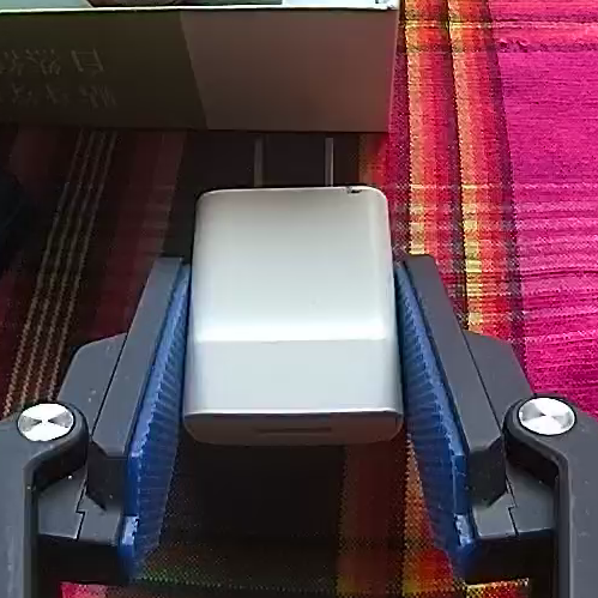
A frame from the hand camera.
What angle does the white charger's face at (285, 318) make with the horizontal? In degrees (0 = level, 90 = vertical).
2 degrees
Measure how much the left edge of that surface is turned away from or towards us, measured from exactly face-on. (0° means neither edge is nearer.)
2 degrees away from us
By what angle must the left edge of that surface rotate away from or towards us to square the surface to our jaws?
turn it 2 degrees towards us
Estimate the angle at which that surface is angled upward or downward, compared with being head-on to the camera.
21 degrees upward
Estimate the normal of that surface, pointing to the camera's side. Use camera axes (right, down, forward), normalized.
[-0.01, -0.38, -0.92]
